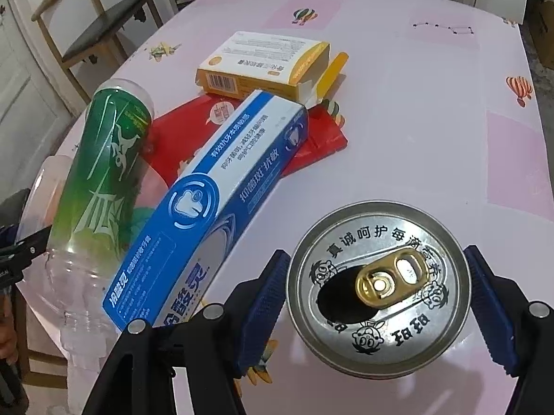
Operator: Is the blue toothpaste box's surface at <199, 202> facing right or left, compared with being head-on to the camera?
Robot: left
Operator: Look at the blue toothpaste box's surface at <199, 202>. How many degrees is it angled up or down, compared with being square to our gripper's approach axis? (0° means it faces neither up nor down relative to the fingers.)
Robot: 45° up
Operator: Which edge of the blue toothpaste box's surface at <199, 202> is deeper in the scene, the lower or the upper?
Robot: the upper edge
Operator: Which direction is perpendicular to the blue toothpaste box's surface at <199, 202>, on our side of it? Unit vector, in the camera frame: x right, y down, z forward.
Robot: x=-0.23, y=-0.42, z=-0.88
